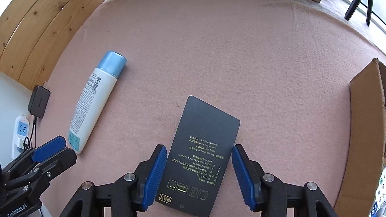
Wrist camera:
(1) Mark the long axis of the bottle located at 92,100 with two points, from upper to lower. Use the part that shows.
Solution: 118,52 and 73,151
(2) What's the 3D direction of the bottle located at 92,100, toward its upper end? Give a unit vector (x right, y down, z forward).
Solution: x=0.43, y=-0.89, z=0.16
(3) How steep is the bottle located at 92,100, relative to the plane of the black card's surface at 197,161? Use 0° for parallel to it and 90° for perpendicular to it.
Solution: 3°
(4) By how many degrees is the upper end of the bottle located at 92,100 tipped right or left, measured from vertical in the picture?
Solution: Right by 25°
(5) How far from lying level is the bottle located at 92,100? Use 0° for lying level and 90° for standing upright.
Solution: 3°
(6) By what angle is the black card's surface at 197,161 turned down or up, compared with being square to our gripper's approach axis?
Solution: Up by 25°
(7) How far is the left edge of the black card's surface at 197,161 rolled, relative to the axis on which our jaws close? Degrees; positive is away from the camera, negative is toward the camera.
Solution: -7
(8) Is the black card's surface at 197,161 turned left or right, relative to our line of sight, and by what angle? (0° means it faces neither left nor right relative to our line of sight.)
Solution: Right by 7°
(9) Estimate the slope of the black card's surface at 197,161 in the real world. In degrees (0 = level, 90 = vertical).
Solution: 19°
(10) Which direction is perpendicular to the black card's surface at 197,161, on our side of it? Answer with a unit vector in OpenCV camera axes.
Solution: x=0.10, y=-0.18, z=-0.98
